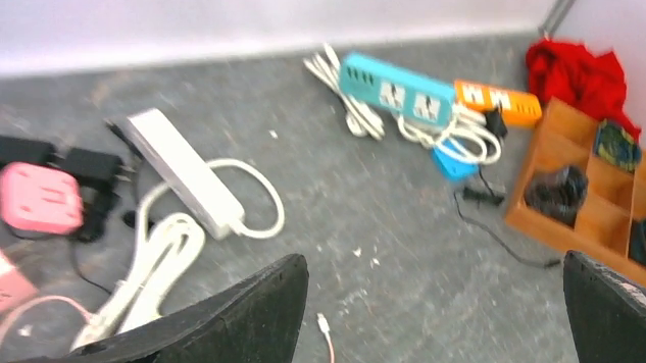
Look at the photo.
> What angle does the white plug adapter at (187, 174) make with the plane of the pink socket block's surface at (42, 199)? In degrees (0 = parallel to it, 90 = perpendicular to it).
14°
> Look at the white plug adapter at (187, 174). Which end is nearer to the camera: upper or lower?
The lower end
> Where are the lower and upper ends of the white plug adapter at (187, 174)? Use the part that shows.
(236, 229) and (133, 112)
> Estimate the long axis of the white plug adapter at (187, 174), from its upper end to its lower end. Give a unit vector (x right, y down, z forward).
x=0.64, y=0.70, z=-0.33
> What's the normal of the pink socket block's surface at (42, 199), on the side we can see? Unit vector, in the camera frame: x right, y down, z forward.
x=0.71, y=-0.52, z=-0.48
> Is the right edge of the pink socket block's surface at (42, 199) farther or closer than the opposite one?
Farther
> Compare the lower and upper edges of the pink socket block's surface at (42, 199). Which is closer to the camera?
The lower edge
